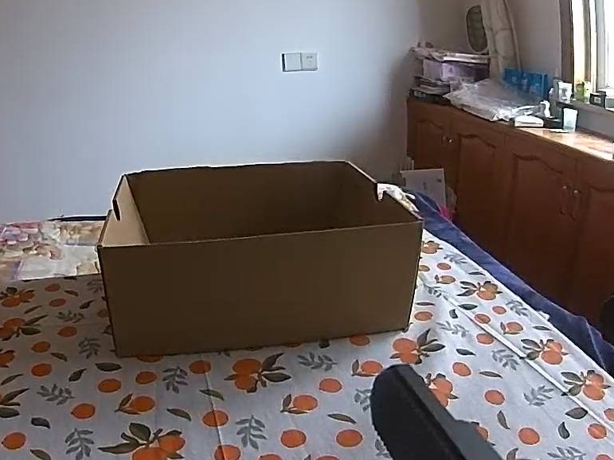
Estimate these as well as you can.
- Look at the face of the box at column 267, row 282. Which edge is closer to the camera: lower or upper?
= The upper edge.
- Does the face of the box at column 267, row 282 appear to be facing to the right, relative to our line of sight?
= Yes.
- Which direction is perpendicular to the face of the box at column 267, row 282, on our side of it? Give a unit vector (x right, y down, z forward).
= [0.26, 0.42, -0.87]
